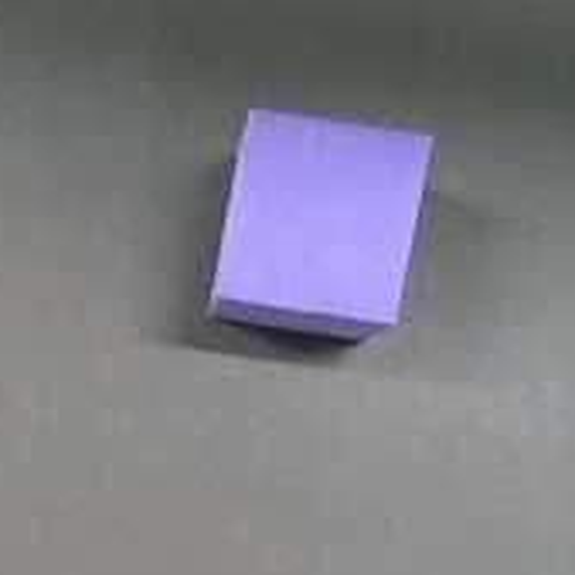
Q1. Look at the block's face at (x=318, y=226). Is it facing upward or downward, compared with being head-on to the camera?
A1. upward

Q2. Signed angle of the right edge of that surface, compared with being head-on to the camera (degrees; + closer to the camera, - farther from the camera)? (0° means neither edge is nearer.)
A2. -4

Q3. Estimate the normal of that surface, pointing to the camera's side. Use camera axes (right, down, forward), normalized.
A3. (0.06, -0.11, -0.99)

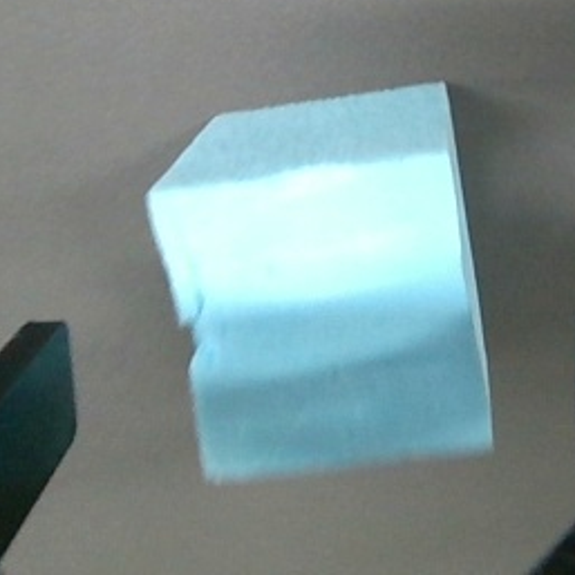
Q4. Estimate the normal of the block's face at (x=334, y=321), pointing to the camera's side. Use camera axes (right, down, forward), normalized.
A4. (-0.17, 0.38, -0.91)

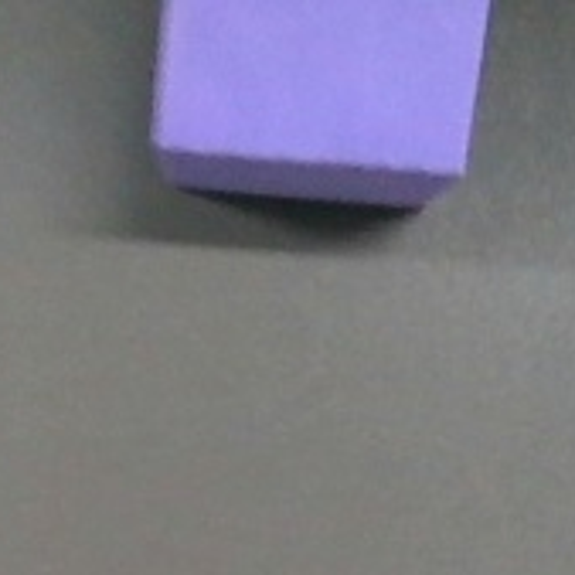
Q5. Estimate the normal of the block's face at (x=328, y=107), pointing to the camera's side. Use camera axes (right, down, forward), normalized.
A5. (-0.02, -0.01, -1.00)

